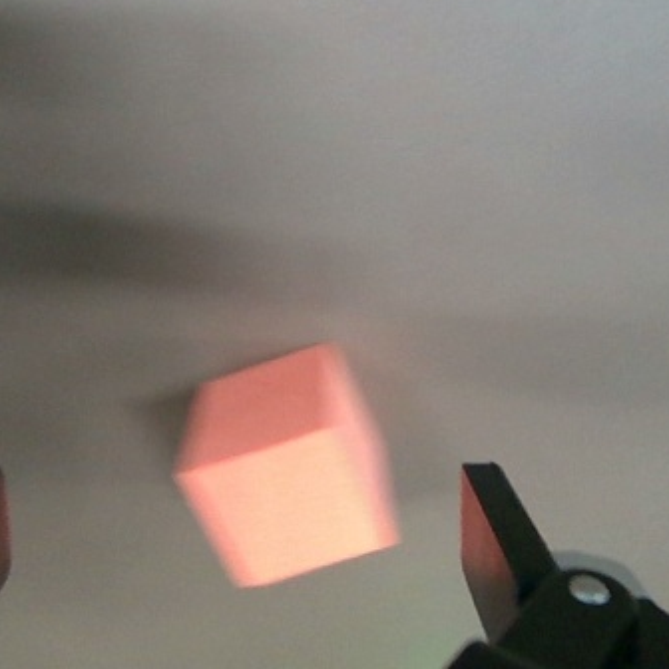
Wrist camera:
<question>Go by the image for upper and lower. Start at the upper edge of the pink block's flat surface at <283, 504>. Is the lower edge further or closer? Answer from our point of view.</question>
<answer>Further</answer>
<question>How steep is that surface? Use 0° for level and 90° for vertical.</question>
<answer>2 deg</answer>
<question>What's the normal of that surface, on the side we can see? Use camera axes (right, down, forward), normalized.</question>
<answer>[0.00, 0.48, -0.88]</answer>
